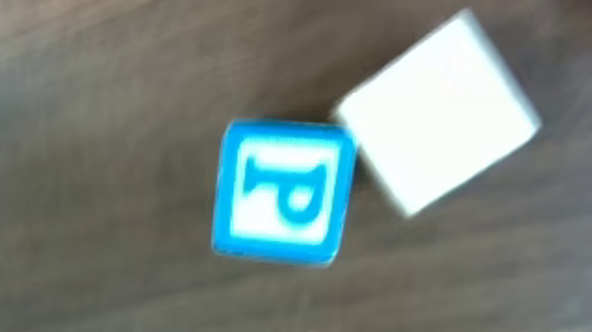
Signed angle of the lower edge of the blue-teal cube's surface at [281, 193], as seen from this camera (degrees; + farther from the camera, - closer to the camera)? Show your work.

Normal (right, down, forward): x=-0.03, y=0.06, z=-1.00
Result: 6

